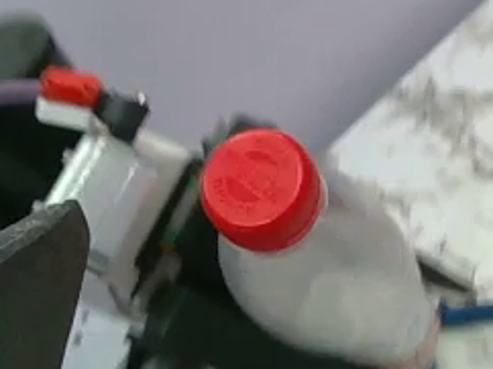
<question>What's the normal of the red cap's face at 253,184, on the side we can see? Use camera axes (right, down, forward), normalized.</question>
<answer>(-0.28, -0.27, -0.92)</answer>
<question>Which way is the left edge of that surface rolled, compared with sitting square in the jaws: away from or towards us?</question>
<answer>Away</answer>
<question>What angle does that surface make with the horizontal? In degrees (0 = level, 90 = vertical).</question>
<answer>36°</answer>
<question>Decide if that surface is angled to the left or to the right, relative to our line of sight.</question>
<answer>Left</answer>
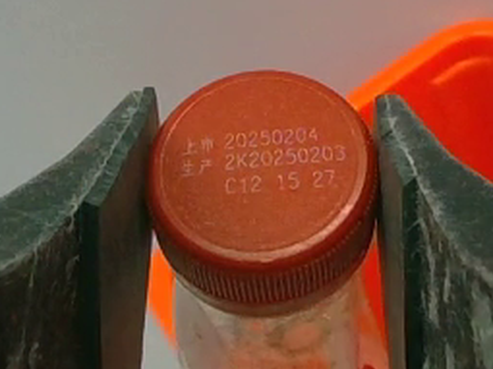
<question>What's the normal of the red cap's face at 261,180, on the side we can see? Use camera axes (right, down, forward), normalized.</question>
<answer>(-0.10, -0.48, -0.87)</answer>
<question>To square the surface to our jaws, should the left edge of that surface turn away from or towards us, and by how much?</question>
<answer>Turn it towards us by 1°</answer>
